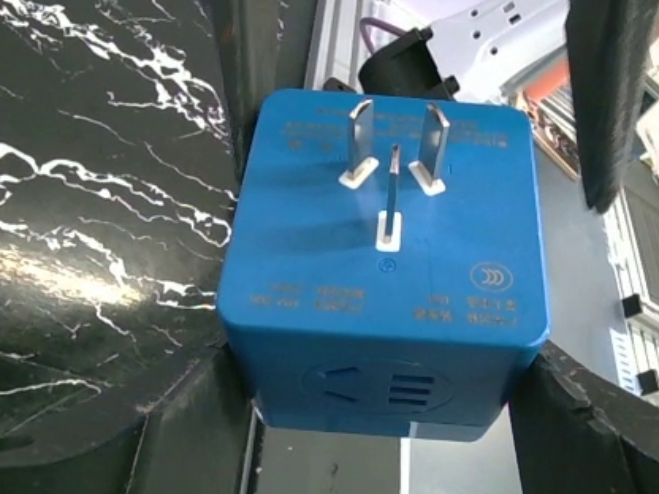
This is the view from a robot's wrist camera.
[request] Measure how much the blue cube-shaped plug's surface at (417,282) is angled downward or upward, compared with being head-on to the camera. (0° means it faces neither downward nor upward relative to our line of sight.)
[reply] up by 27 deg
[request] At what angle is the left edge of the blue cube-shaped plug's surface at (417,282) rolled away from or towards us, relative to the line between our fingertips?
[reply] towards by 3 deg
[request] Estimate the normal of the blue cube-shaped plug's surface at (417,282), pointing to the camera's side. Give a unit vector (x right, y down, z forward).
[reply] x=-0.01, y=-0.50, z=-0.87
